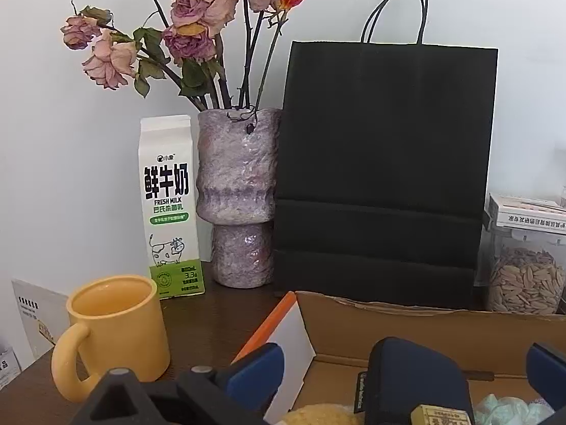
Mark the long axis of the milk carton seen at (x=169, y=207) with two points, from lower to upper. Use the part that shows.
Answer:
(x=179, y=298) and (x=169, y=116)
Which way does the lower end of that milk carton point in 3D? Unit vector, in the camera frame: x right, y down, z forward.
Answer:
[0.02, 0.98, 0.17]
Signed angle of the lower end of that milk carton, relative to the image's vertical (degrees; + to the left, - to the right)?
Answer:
-3
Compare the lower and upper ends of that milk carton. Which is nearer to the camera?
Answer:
Upper
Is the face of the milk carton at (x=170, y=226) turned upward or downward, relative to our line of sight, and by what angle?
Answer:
12° down
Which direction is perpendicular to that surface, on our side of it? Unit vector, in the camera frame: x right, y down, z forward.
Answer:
[0.30, 0.18, -0.94]
